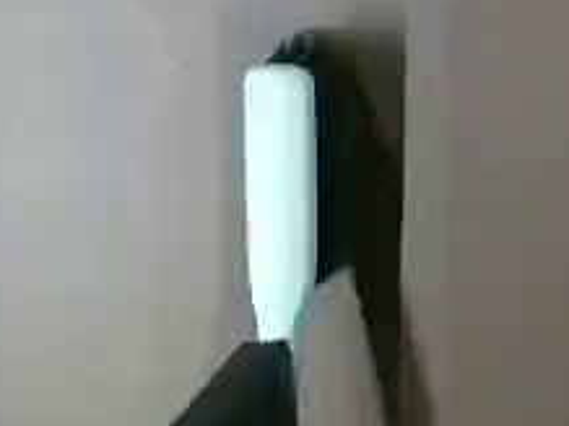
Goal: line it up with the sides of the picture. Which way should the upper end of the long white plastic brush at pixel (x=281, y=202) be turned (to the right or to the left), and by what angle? turn it 1 deg to the right
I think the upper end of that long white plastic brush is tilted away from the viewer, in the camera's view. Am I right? no
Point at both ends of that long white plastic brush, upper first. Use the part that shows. (x=279, y=65) and (x=285, y=345)
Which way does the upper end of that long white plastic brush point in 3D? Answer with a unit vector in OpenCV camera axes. (-0.05, -0.95, -0.32)
